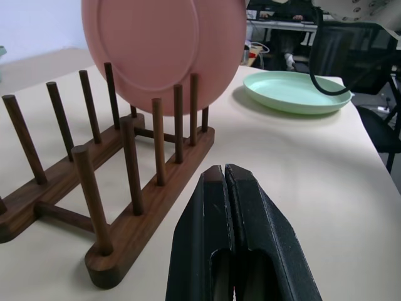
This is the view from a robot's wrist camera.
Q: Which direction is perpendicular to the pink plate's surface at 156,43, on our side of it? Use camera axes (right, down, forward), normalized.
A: (-0.35, 0.51, -0.78)
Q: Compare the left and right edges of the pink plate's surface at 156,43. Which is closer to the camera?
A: Right
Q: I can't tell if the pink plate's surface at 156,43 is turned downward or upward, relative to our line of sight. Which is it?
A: Down
